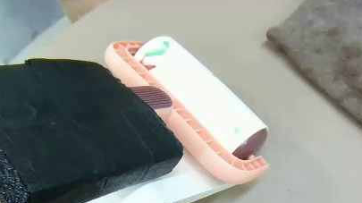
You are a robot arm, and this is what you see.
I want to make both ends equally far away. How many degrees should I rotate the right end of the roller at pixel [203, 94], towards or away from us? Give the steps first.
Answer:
Ends: right [257, 150]; left [146, 41]
Axis, left to right (right, down, forward): [0.64, 0.66, -0.40]
Result: turn it 23° away from us
